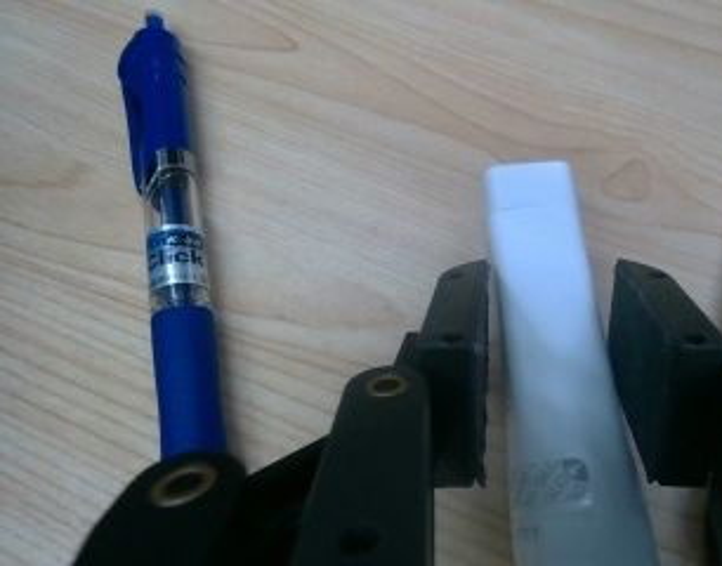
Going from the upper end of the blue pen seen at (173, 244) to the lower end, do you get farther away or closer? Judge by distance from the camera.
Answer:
closer
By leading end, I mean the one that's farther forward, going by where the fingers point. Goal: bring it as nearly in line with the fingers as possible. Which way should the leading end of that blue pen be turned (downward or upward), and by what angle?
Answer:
turn it down by 49°
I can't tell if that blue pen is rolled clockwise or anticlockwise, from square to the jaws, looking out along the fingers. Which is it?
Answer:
anticlockwise
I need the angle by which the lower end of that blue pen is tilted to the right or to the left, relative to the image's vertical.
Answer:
right by 7°
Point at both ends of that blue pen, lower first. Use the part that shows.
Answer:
(198, 455) and (146, 13)
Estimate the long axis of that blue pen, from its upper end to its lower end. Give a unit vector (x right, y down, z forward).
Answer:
(0.23, 0.86, -0.45)
